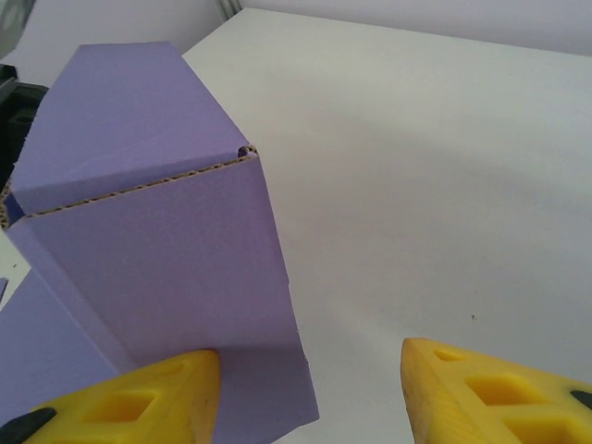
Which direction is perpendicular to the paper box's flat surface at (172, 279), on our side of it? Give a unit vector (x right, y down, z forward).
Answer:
[0.27, 0.51, -0.82]
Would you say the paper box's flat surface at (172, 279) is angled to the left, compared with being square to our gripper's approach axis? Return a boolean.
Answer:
false
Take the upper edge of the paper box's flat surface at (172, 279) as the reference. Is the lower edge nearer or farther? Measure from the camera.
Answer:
farther
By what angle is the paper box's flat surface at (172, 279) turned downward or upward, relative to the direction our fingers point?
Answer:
downward by 6°
